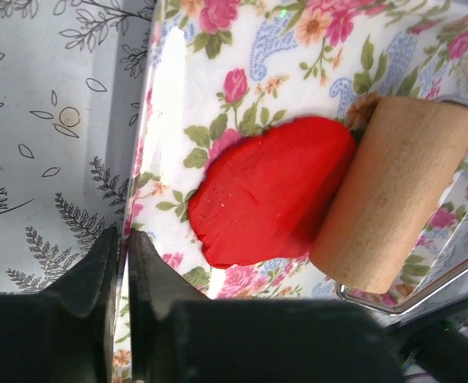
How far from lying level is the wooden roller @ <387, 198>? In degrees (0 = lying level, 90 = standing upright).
5 deg.
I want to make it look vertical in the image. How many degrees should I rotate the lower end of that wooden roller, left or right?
Turn it right by 27 deg.
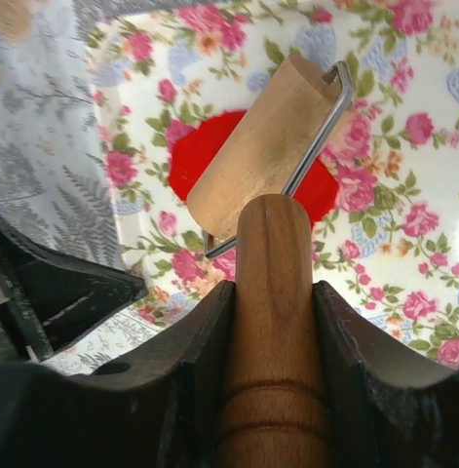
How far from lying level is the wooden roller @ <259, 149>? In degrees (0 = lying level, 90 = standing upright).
1 deg.
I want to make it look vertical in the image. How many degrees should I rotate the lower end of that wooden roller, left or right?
Turn it right by 39 deg.
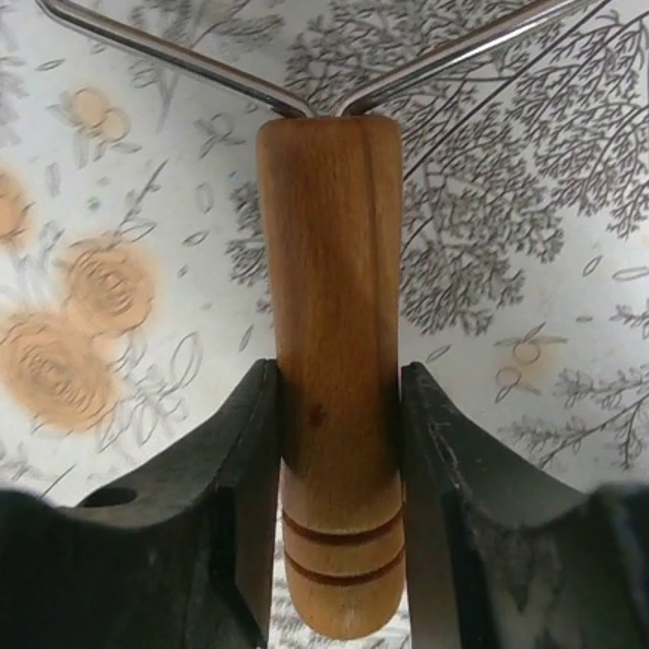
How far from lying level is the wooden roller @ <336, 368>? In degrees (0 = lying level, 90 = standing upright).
10 deg.
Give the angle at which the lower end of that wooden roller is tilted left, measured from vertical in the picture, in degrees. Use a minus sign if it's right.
-2
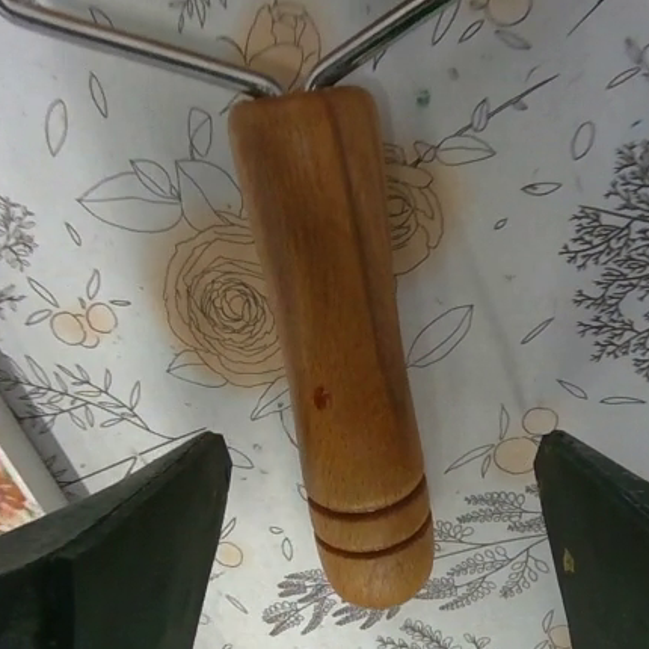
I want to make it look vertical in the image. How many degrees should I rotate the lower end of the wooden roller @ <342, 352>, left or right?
Turn it left by 10 deg.
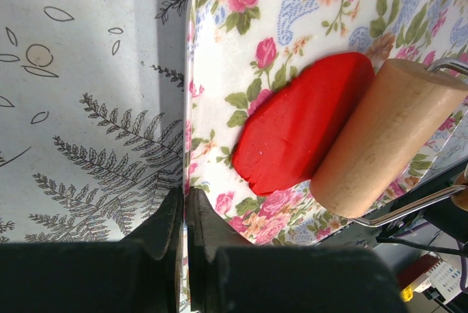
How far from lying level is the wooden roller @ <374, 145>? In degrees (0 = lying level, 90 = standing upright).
6 deg.
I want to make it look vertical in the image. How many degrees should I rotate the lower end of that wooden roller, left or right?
Turn it right by 36 deg.
